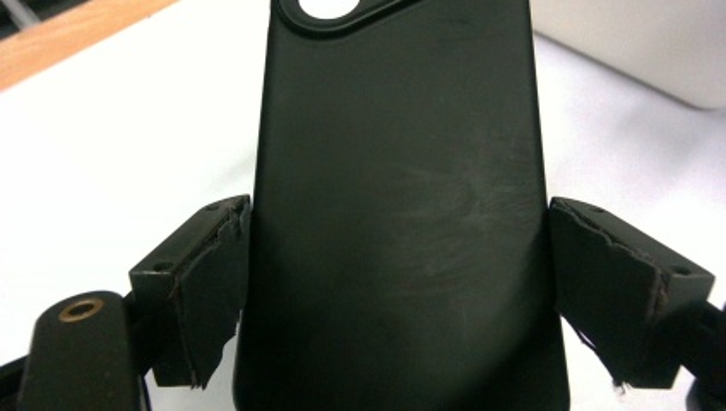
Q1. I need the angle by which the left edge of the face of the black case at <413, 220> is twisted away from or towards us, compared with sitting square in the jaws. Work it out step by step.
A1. Normal (right, down, forward): (-0.05, -0.20, -0.98)
Line between the fingertips: (1.00, 0.00, 0.00)
Result: Away from us by 3 deg.

